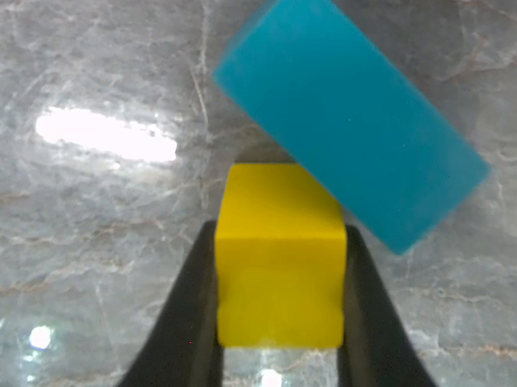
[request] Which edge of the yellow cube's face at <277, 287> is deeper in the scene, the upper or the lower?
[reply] The lower edge.
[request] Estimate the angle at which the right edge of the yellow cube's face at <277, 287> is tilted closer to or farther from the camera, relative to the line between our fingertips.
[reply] Farther from the camera by 2 degrees.
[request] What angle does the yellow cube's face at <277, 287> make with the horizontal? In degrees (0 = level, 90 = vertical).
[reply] 2 degrees.
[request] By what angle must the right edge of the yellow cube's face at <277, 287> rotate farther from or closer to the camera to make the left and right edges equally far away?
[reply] Turn it closer to the camera by 3 degrees.
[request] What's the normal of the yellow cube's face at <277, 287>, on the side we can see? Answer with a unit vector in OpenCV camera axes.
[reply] x=-0.01, y=0.51, z=-0.86
